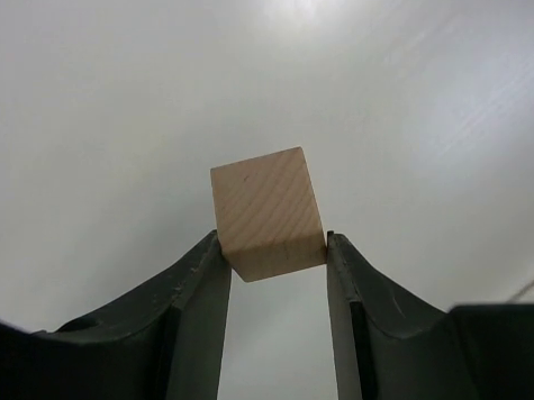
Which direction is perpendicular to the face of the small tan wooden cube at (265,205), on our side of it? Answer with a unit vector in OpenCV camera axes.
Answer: x=-0.17, y=-0.43, z=-0.89
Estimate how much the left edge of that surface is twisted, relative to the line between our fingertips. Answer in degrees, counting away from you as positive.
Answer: 6
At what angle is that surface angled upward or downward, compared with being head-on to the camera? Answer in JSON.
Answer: {"direction": "up", "degrees": 25}
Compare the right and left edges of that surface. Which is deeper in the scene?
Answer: Left.
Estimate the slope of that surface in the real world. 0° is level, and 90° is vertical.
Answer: 43 degrees.
